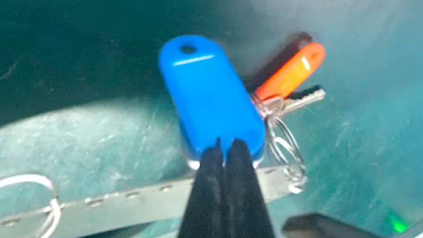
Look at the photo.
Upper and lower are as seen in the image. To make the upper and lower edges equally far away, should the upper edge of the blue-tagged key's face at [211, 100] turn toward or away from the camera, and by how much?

Turn it 51 deg toward the camera.

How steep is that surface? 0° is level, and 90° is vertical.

87 deg.

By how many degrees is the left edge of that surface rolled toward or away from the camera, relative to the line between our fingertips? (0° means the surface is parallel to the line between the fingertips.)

3 deg toward.

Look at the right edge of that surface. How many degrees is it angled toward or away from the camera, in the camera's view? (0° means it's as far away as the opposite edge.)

4 deg away.

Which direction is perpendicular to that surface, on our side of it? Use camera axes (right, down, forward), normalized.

[0.05, -0.75, -0.66]

